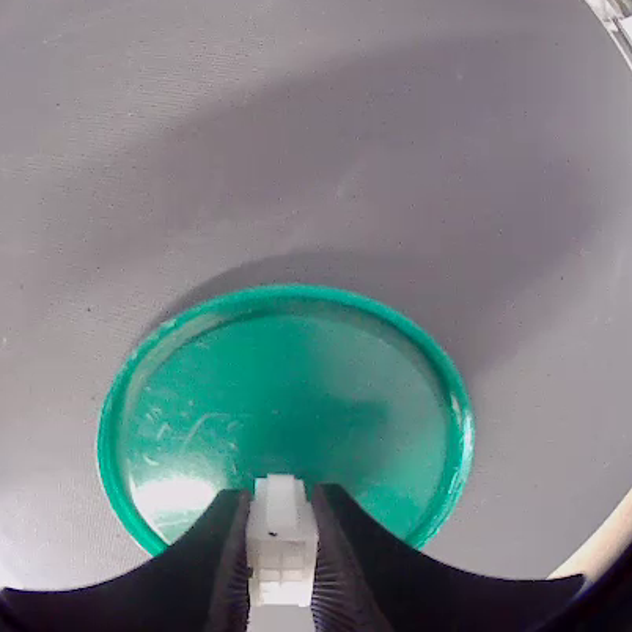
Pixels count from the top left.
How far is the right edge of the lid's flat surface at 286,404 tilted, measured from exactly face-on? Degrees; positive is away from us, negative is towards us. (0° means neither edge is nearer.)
5
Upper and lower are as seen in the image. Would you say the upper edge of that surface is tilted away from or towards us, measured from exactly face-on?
towards
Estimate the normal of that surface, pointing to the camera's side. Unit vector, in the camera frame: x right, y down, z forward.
x=0.14, y=0.08, z=-0.99
